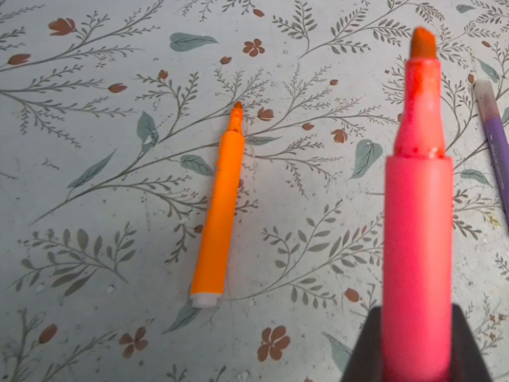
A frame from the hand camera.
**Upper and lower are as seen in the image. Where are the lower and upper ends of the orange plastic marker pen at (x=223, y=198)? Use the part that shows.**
(x=205, y=307) and (x=239, y=102)

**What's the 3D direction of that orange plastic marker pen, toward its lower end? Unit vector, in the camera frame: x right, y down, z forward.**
(-0.08, 0.93, -0.35)

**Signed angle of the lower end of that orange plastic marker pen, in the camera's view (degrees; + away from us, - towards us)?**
-21

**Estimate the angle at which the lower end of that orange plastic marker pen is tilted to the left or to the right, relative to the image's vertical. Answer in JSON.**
{"direction": "left", "degrees": 9}

